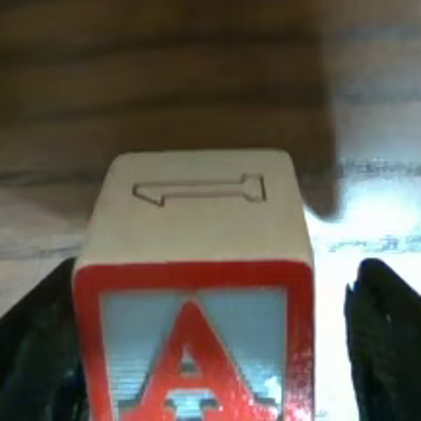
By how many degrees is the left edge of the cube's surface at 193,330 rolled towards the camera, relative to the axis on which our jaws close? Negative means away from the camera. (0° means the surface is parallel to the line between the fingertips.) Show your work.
Normal (right, down, forward): [-0.02, 0.40, -0.92]
Line between the fingertips: [1.00, 0.01, 0.00]
Result: -1

